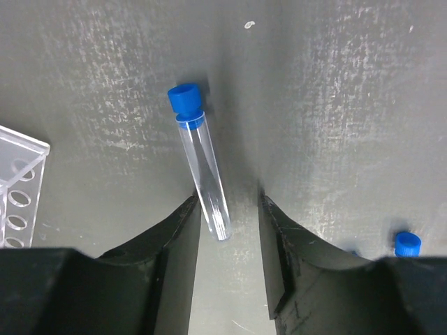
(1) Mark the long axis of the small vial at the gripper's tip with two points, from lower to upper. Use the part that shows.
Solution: [223, 240] and [183, 84]
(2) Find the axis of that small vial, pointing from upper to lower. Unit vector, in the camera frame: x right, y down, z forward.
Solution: (0.17, 0.81, 0.56)
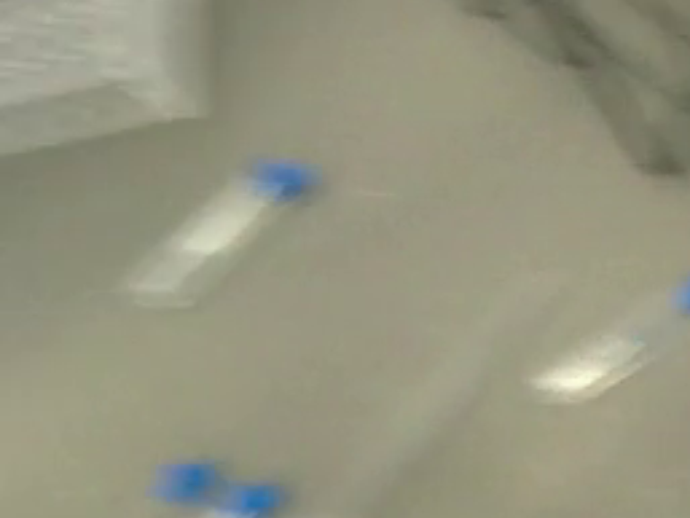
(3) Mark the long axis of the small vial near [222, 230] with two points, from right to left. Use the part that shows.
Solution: [300, 157] and [143, 304]
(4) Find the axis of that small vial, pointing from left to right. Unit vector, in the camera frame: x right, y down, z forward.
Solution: (0.71, -0.71, 0.01)
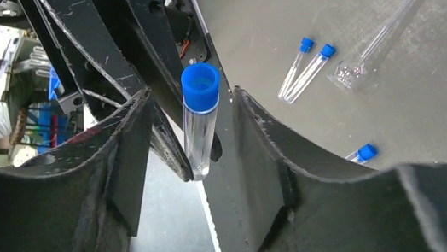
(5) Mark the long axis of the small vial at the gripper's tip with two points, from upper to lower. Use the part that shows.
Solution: [200, 63] and [198, 180]
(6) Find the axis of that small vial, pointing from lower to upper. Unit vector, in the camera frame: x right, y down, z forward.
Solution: (0.07, -0.48, -0.88)
